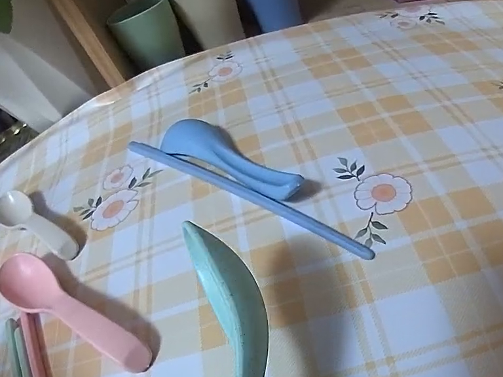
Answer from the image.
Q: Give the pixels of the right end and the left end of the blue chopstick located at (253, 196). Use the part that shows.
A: (374, 257) and (128, 144)
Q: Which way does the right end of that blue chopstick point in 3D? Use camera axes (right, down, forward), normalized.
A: x=0.68, y=0.31, z=-0.66
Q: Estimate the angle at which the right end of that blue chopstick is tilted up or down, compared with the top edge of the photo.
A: Down by 25 degrees
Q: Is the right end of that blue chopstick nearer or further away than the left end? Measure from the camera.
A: Nearer
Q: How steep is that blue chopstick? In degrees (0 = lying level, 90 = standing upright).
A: 1 degree
